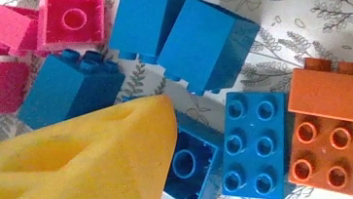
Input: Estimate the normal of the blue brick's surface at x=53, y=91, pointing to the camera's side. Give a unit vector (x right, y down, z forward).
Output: (-0.58, 0.03, -0.82)
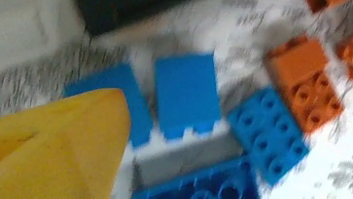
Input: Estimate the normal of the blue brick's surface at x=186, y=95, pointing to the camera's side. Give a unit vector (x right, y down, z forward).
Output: (0.10, -0.03, -0.99)
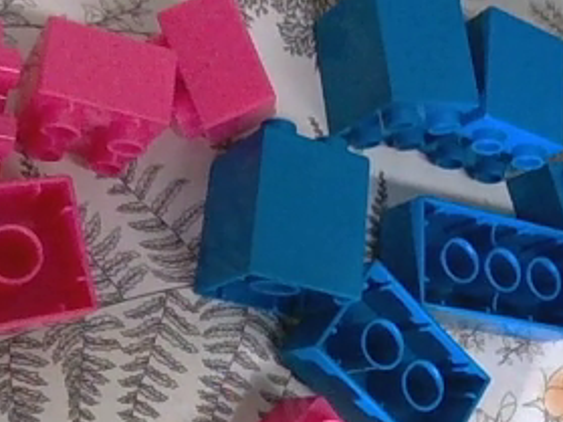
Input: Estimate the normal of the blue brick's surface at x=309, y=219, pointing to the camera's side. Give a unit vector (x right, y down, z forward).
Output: (0.48, -0.25, -0.84)
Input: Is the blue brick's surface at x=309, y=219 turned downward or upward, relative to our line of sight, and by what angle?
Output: 16° up
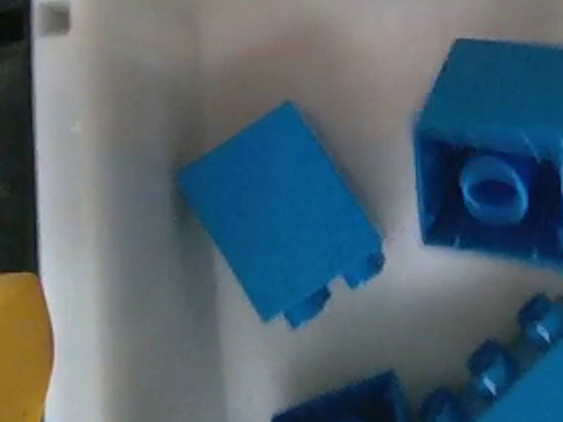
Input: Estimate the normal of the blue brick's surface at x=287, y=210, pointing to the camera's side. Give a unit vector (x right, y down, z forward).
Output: (-0.17, 0.06, -0.98)
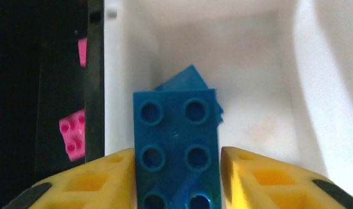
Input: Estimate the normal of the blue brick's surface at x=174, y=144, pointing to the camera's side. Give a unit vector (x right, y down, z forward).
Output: (-0.04, 0.02, -1.00)
